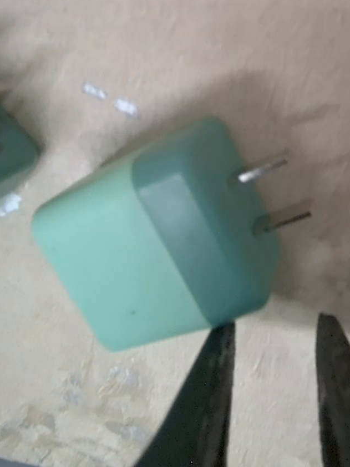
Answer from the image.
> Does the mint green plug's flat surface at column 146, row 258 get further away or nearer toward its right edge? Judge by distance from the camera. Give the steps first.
Normal (right, down, forward): (-0.38, 0.47, -0.80)
Result: Nearer.
